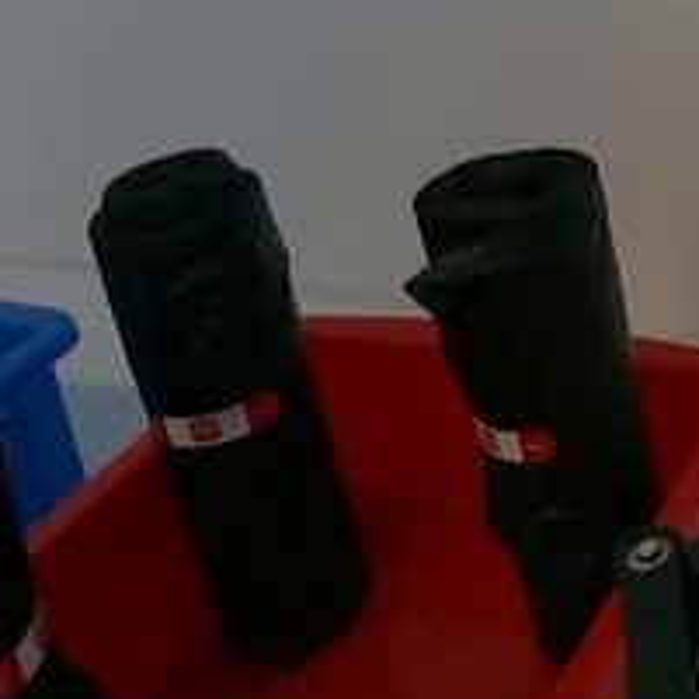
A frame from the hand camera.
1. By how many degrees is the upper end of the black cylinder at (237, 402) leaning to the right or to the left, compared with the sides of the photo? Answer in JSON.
{"direction": "left", "degrees": 16}
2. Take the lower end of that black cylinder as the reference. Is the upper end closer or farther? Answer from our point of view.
Closer.
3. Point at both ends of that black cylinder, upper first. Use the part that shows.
(167, 157) and (310, 654)
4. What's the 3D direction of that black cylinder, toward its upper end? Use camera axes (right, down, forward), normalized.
[-0.22, -0.81, -0.54]
